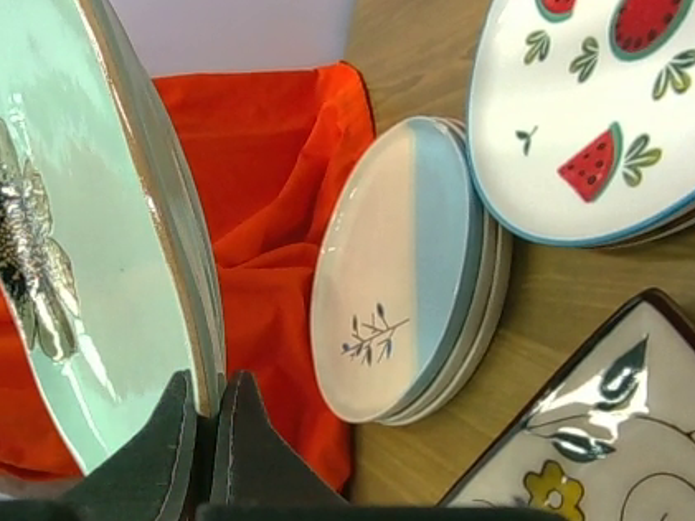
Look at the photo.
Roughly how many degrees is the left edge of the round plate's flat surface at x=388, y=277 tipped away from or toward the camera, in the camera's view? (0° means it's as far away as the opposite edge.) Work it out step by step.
Normal (right, down, forward): (-0.89, -0.21, -0.41)
Result: 61 degrees away

